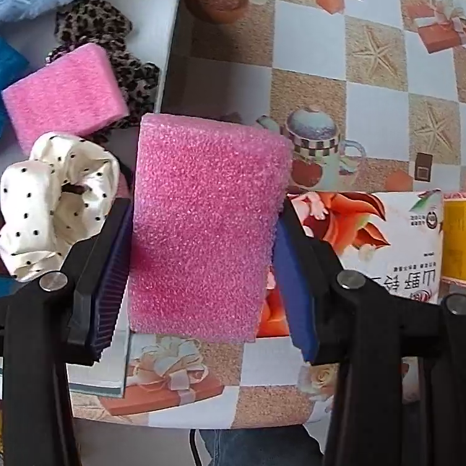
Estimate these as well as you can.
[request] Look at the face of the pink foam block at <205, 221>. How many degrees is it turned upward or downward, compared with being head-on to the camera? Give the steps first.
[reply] Normal (right, down, forward): (0.11, 0.34, -0.93)
Result: Down by 19°
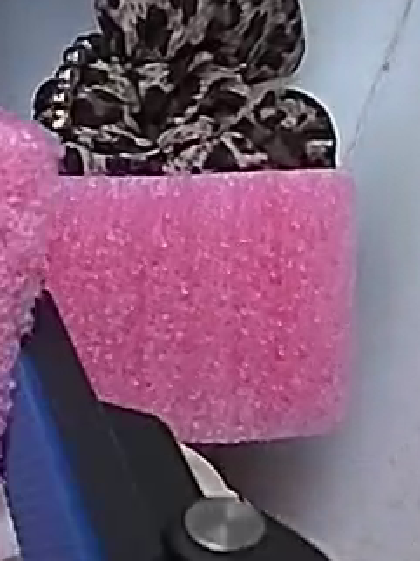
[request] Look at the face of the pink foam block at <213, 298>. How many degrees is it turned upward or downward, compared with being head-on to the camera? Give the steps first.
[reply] Normal (right, down, forward): (0.32, 0.11, -0.94)
Result: Down by 8°
